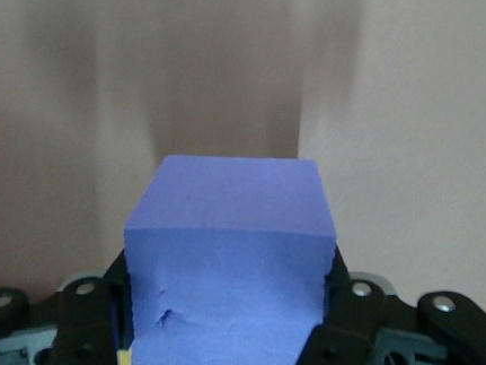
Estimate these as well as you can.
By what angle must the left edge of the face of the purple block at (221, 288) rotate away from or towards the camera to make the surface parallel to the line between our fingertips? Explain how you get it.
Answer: Normal (right, down, forward): (-0.02, 0.38, -0.92)
Line between the fingertips: (1.00, -0.01, -0.05)
Result: turn it away from the camera by 1 degree
